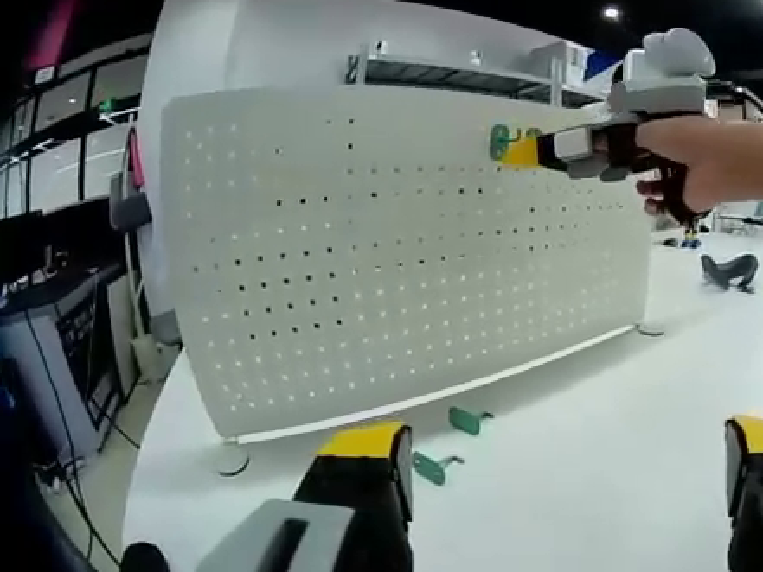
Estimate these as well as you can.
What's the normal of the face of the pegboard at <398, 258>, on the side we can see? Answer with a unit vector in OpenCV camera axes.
x=0.23, y=0.24, z=-0.94
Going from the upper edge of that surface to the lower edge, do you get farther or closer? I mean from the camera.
farther
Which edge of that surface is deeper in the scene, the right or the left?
right
